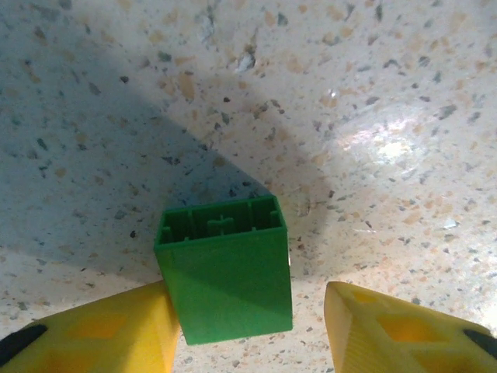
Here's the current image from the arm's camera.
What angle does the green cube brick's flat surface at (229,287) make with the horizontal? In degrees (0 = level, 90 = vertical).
3 degrees
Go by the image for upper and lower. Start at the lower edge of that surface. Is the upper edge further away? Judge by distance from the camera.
No
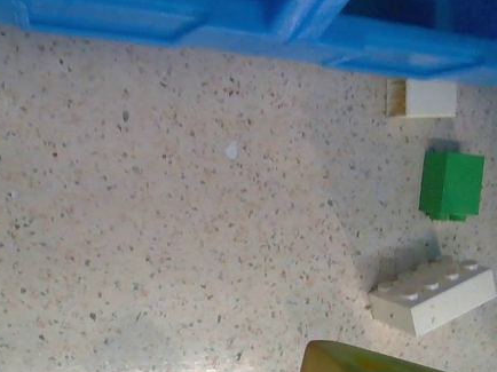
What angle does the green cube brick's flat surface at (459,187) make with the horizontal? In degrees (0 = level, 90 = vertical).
1 degree
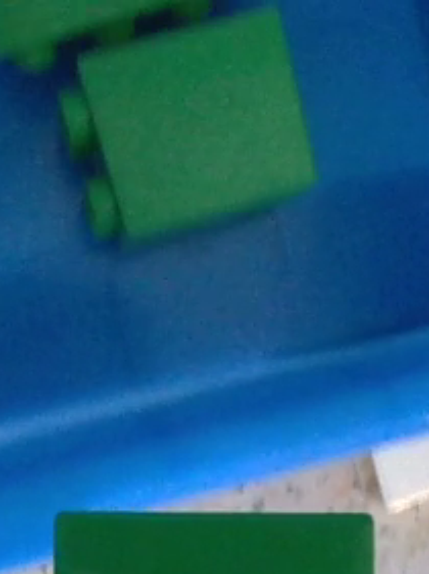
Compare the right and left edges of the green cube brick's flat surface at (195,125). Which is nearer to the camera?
The left edge
